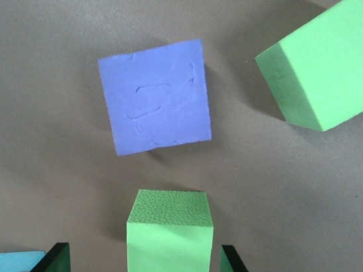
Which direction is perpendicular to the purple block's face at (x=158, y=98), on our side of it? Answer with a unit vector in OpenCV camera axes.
x=0.02, y=0.17, z=-0.98

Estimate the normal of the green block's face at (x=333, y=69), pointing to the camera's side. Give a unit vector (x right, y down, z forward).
x=-0.03, y=0.17, z=-0.99

